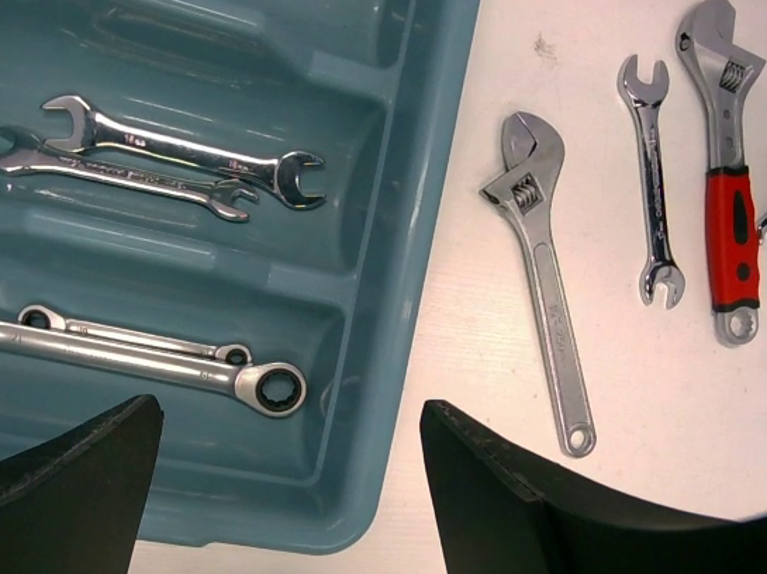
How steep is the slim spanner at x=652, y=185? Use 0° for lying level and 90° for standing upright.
1°.
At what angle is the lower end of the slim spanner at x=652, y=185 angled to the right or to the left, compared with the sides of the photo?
Right by 4°.
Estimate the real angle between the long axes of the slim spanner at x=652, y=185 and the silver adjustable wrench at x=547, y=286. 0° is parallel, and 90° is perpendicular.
9°.
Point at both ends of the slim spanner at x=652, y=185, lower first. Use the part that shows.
x=662, y=308 and x=642, y=52
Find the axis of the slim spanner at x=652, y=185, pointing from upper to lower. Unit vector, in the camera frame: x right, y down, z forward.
(0.12, 0.99, -0.01)
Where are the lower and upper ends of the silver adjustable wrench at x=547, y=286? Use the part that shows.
x=580, y=457 and x=511, y=113
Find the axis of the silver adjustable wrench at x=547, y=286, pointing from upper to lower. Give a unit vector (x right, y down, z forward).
(0.24, 0.97, 0.07)
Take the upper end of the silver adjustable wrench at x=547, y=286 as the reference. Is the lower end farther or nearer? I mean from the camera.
Farther.
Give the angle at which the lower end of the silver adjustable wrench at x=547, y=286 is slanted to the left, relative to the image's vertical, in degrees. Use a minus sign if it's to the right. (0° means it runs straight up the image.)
-11
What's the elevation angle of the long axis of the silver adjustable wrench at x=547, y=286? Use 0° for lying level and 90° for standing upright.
1°.
